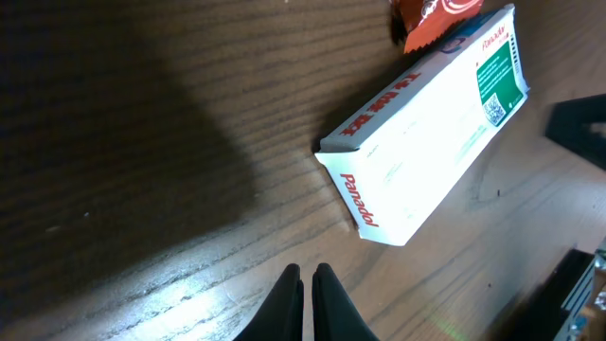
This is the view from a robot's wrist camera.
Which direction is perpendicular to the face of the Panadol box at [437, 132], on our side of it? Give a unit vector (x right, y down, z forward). (0.54, 0.14, -0.83)
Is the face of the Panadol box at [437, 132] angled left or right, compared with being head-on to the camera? Right
